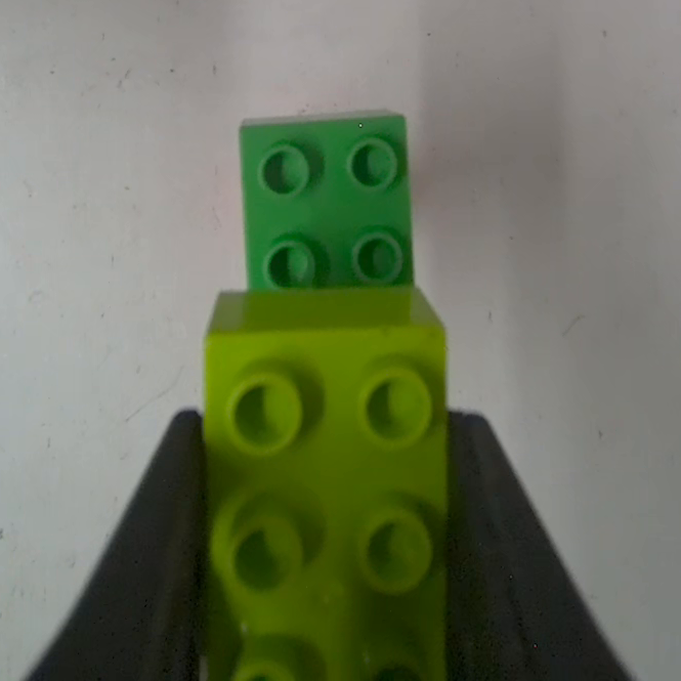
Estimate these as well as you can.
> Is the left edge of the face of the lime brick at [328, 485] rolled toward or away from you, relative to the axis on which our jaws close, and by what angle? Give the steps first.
Normal (right, down, forward): [0.11, 0.26, -0.96]
Line between the fingertips: [1.00, 0.01, 0.01]
Result: toward me by 5°
